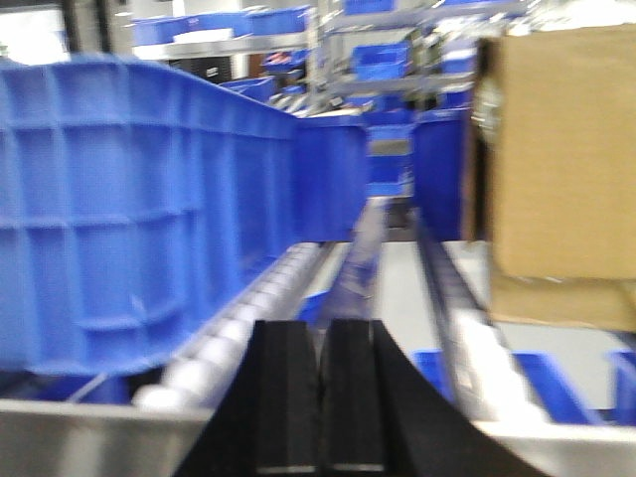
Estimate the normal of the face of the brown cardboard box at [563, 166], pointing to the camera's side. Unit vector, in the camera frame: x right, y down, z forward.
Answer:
(-0.28, 0.13, -0.95)
